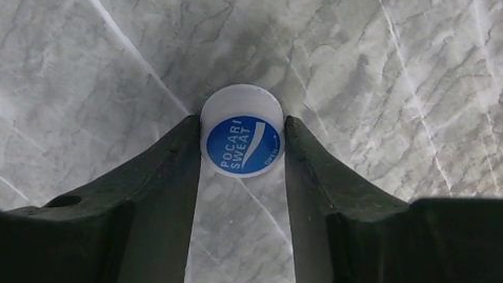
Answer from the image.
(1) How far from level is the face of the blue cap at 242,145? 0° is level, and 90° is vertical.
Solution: 4 degrees
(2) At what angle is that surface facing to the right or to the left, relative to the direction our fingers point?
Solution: right by 7 degrees
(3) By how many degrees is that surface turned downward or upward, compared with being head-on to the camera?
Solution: down by 35 degrees
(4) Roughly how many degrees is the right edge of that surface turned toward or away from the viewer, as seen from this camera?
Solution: away by 5 degrees
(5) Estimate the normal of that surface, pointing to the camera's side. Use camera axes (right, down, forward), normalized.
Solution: (0.09, 0.56, -0.83)
